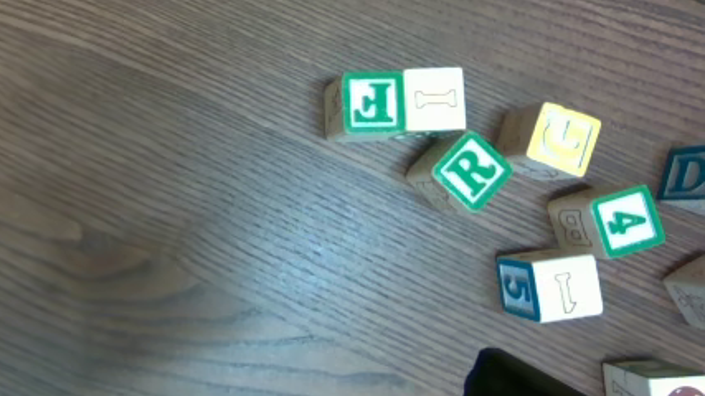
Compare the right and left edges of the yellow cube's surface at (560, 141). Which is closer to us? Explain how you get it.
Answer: Normal (right, down, forward): (0.33, -0.03, -0.94)
Result: The left edge
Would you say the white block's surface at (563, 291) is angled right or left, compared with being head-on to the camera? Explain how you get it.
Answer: Normal (right, down, forward): (0.31, -0.03, -0.95)
Result: Right
